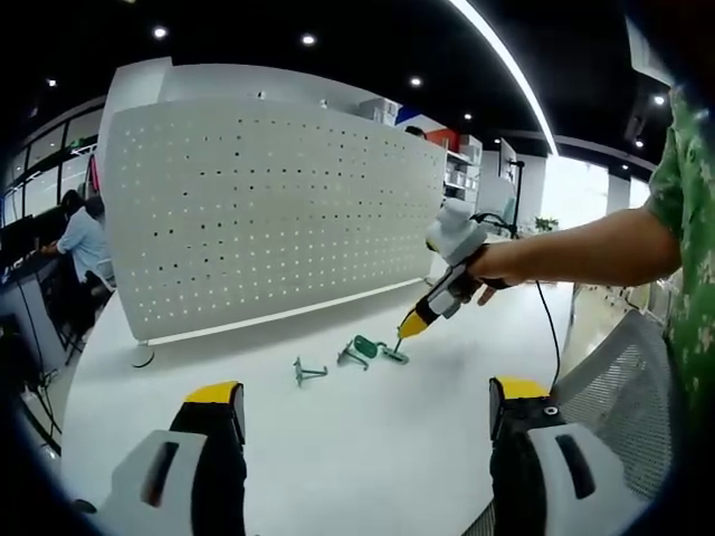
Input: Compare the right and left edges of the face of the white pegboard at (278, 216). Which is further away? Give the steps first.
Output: Normal (right, down, forward): [0.59, 0.31, -0.75]
Result: Right.
